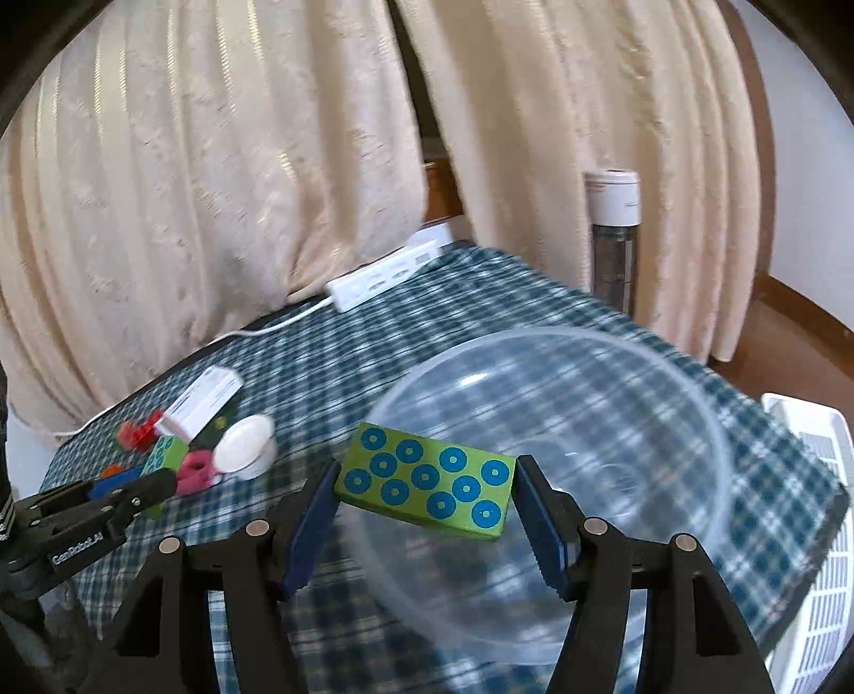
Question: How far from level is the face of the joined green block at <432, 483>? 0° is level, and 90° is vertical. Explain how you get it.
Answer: Normal (right, down, forward): (-0.04, -0.64, -0.77)
Up: (-0.25, -0.81, -0.53)
Result: 21°.

